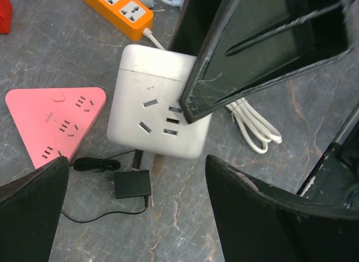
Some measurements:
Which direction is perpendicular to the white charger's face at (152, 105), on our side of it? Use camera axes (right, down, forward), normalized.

(0.08, 0.13, -0.99)

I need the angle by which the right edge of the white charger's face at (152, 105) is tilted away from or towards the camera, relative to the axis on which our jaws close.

5 degrees towards the camera

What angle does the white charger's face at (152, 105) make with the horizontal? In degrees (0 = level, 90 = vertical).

27 degrees

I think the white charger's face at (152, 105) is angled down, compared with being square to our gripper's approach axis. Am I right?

nope

